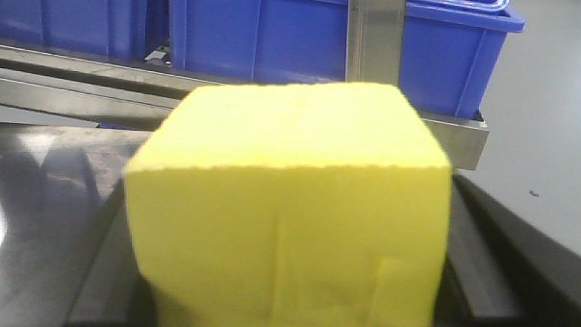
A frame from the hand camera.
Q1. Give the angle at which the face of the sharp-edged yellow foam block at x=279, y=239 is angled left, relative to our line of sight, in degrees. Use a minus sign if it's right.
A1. 3

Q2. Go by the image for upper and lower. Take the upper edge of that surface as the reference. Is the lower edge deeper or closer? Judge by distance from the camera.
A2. deeper

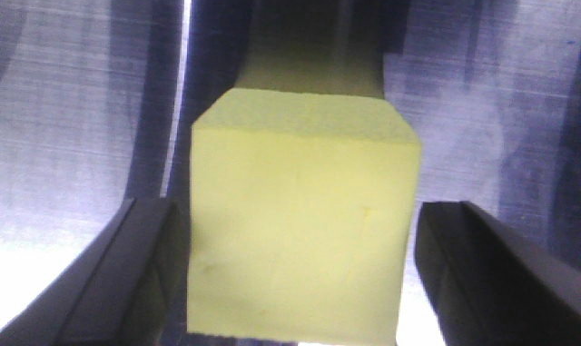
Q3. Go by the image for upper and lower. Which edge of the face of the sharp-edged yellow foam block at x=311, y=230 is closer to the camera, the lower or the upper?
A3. upper

